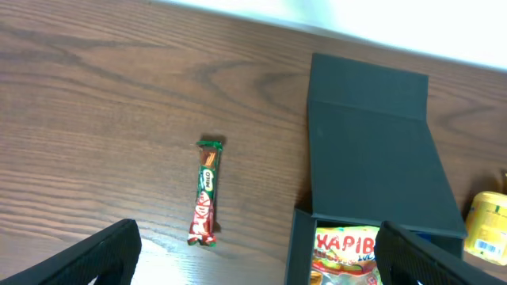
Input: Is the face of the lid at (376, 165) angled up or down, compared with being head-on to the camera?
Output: Up.
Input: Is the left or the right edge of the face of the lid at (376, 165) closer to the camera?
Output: The left edge.
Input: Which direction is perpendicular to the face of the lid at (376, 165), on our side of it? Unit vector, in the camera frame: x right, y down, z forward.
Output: x=0.17, y=-0.53, z=-0.83
